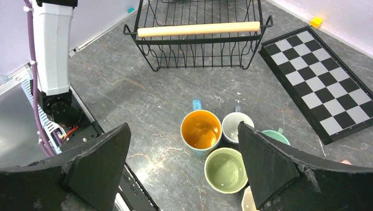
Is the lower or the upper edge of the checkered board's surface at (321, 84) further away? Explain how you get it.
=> Normal (right, down, forward): [-0.10, -0.41, -0.91]
Result: Upper.
